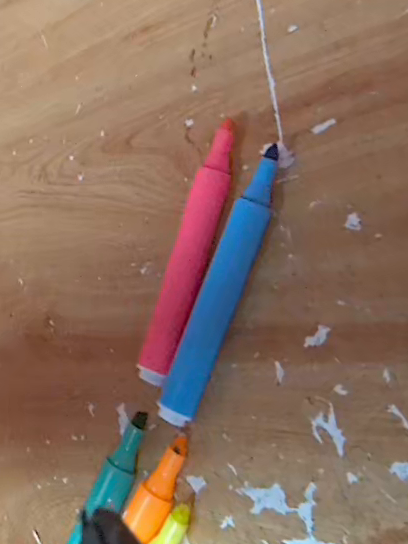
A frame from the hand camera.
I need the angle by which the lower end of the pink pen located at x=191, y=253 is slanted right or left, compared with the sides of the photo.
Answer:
left by 17 degrees
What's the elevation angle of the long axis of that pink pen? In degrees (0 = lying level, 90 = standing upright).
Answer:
0 degrees
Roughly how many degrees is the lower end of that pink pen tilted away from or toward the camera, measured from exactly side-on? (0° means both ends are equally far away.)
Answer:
toward by 4 degrees
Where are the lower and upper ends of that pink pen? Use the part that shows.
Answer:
x=150, y=383 and x=232, y=121
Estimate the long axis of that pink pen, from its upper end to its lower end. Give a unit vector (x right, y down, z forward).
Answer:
(-0.31, 0.95, -0.05)
